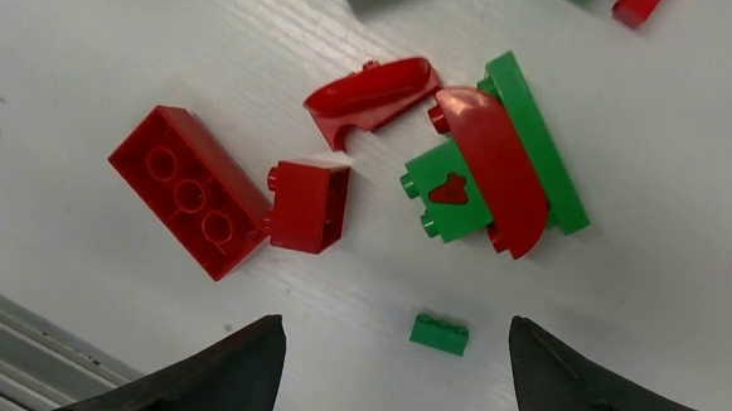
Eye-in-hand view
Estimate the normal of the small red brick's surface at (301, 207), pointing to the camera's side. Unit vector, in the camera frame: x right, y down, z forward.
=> [-0.21, 0.09, -0.97]
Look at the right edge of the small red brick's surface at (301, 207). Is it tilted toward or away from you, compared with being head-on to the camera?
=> Toward
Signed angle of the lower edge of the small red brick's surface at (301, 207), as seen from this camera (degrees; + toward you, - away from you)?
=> -6
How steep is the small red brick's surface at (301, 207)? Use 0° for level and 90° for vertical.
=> 2 degrees
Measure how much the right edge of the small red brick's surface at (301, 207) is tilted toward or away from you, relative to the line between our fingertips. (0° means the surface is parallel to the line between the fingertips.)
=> Toward by 6 degrees
